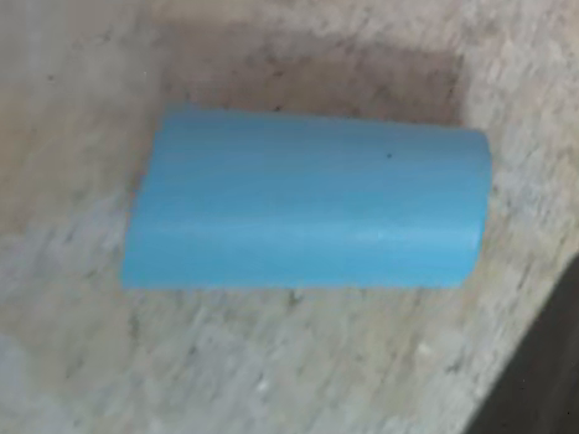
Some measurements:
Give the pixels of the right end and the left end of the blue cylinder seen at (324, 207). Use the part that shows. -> (489, 209) and (133, 204)
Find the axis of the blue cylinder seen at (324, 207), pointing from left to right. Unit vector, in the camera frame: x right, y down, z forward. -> [0.99, 0.11, 0.06]
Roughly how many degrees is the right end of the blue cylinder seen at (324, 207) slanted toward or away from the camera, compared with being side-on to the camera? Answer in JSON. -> {"direction": "away", "degrees": 5}
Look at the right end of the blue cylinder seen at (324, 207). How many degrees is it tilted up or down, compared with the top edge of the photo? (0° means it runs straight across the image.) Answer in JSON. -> {"direction": "down", "degrees": 1}
